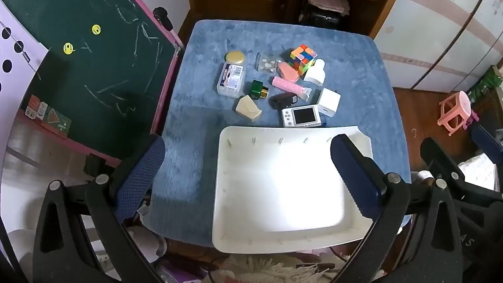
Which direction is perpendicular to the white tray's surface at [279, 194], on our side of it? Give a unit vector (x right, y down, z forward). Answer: [0.04, -0.27, -0.96]
